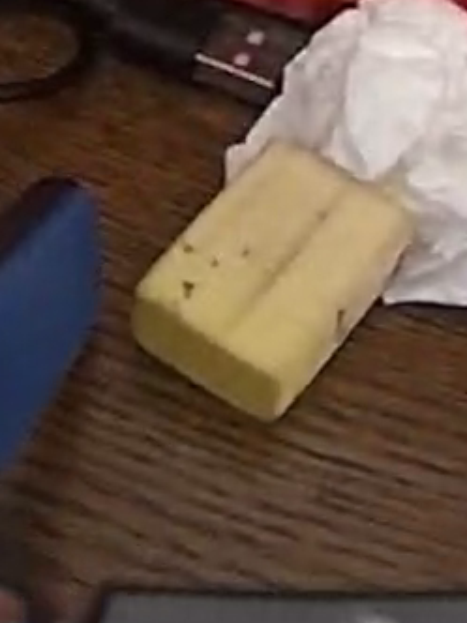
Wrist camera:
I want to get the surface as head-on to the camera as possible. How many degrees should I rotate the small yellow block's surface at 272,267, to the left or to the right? Turn it 8° left
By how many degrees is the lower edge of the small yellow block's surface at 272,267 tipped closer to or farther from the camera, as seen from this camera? 35° closer
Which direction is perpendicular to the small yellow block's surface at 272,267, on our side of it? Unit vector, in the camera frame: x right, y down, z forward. x=0.09, y=-0.55, z=-0.83
